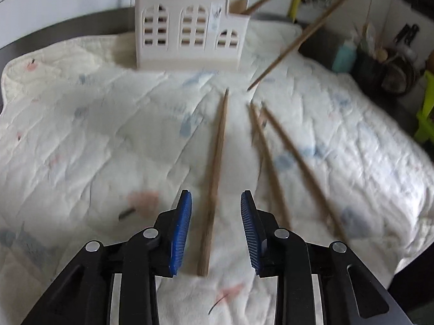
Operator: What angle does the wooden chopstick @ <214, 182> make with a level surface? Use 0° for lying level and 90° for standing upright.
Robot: 0°
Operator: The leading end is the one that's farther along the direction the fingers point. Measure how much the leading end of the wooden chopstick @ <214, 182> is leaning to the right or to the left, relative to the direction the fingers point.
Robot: 7° right
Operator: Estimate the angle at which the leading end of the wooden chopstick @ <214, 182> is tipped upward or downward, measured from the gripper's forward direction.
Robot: 29° up
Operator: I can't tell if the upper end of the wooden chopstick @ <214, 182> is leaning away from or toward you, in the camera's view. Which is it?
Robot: away
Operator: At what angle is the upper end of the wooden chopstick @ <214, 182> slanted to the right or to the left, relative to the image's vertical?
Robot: 8° right
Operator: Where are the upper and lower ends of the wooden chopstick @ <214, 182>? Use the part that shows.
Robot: <226, 88> and <201, 276>
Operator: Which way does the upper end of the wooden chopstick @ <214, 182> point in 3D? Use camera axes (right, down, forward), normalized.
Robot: [0.10, -0.75, 0.66]
